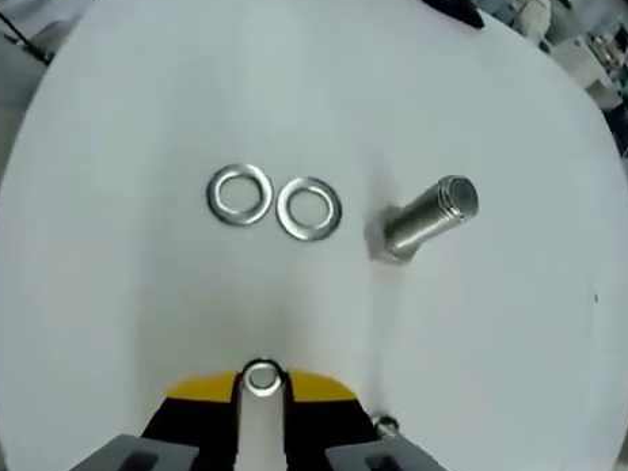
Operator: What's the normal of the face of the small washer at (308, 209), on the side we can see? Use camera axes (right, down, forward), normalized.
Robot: [0.21, -0.25, -0.94]
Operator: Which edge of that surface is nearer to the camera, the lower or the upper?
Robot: Lower.
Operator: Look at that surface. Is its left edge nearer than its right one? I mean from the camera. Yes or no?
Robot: Yes.
